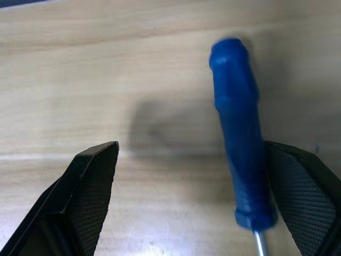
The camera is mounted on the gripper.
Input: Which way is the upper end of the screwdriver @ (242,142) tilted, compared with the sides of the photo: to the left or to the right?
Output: left
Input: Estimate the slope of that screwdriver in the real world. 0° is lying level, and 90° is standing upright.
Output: 0 degrees
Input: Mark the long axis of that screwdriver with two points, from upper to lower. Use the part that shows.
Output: (224,39) and (261,255)
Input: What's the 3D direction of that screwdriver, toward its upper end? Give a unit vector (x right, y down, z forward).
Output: x=-0.12, y=-0.98, z=0.17
